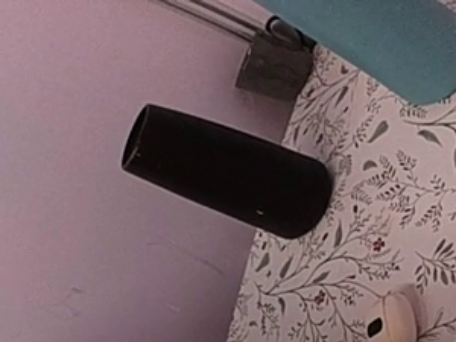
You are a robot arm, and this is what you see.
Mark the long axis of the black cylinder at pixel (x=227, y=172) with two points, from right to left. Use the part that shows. (x=324, y=214) and (x=130, y=134)
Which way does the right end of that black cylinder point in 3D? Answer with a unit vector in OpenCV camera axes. x=0.88, y=0.38, z=0.29
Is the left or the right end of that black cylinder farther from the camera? Right.
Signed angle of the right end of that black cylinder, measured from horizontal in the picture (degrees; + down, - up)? 22
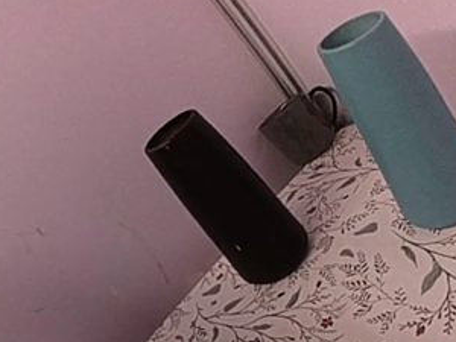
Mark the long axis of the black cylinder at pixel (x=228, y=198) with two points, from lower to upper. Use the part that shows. (x=291, y=273) and (x=164, y=125)
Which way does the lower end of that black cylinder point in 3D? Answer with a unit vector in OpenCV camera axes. x=0.60, y=0.73, z=0.31
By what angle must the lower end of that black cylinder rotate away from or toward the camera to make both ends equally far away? Turn it 21° toward the camera.
